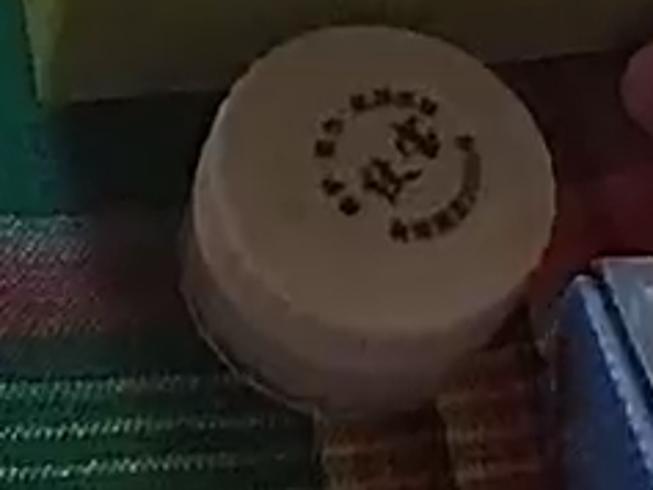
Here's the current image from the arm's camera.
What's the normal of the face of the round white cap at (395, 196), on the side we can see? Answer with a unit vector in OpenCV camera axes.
x=0.22, y=-0.40, z=-0.89

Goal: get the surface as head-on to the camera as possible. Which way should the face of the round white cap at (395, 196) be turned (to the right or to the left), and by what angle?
Turn it to the left by 16 degrees.

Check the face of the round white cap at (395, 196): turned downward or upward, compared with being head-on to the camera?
Upward.

